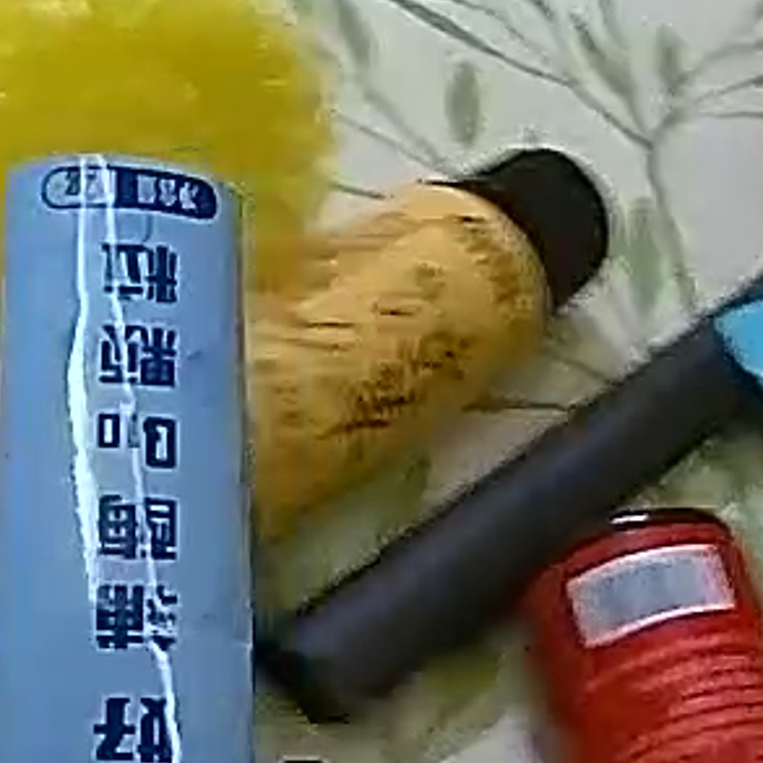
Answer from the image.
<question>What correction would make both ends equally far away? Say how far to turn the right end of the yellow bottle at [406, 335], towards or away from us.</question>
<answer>Turn it towards us by 43°</answer>
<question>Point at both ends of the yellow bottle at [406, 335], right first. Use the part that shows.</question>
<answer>[580, 172] and [230, 498]</answer>
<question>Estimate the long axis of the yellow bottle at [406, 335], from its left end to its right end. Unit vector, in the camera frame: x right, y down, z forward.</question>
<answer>x=0.55, y=-0.52, z=0.65</answer>
